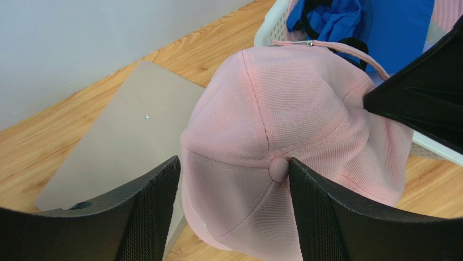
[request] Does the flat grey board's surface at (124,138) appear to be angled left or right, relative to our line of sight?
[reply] left
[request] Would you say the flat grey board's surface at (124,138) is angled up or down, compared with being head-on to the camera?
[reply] up
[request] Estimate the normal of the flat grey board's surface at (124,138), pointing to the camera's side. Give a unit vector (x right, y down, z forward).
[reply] x=-0.10, y=-0.35, z=-0.93
